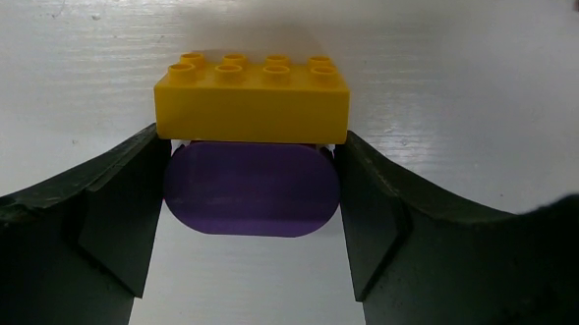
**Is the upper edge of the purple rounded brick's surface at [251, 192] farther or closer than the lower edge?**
Closer.

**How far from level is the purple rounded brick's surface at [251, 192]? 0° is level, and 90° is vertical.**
4 degrees.

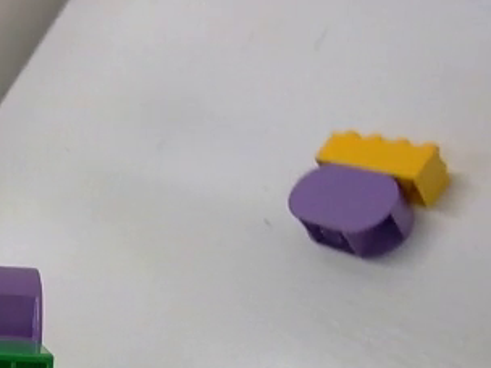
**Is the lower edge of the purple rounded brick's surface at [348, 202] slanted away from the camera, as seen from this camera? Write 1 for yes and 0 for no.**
0

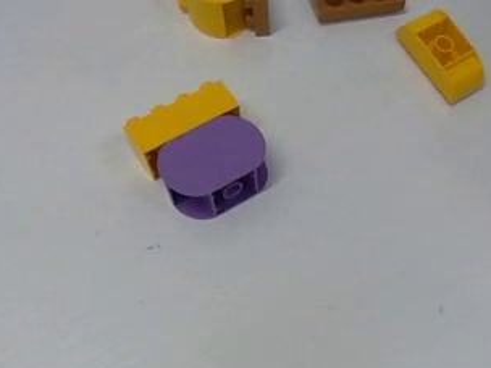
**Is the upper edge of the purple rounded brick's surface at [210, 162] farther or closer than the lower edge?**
Farther.

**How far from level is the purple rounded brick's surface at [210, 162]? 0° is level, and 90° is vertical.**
2 degrees.

